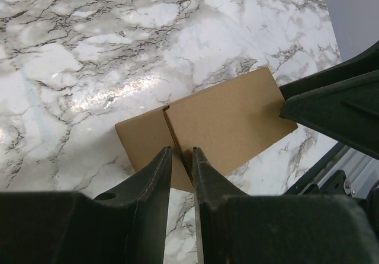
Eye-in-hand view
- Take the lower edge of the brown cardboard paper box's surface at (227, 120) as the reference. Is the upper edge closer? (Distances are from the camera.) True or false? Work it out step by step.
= Normal (right, down, forward): [0.47, -0.11, -0.88]
Result: false
